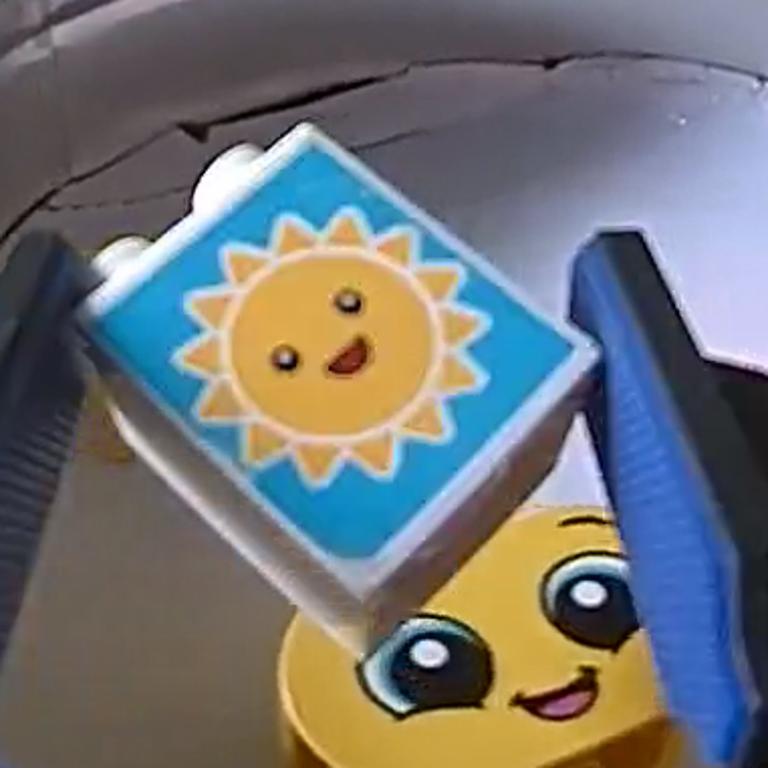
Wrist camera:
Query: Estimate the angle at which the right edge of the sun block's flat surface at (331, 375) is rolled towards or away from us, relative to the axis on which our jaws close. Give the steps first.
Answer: Normal (right, down, forward): (0.02, -0.35, -0.94)
Line between the fingertips: (1.00, -0.01, 0.06)
Result: 2 degrees towards.
